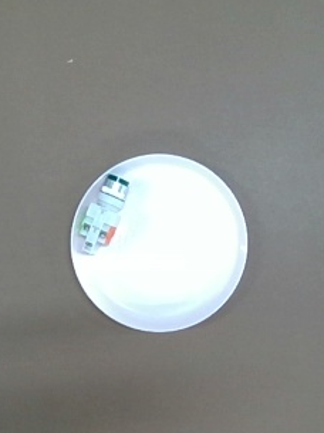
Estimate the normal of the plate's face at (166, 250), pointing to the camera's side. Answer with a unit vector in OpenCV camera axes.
(-0.05, -0.05, -1.00)
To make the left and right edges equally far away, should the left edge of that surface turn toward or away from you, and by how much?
Turn it toward me by 2°
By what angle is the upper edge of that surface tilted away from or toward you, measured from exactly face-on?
0°
